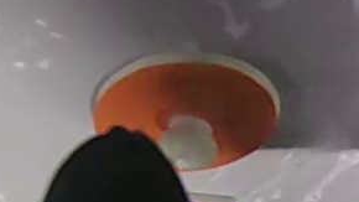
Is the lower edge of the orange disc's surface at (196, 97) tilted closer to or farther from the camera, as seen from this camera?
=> Farther
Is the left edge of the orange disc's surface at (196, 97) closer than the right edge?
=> Nope
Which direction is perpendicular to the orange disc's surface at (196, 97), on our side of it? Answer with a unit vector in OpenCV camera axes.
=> x=-0.17, y=0.75, z=-0.64
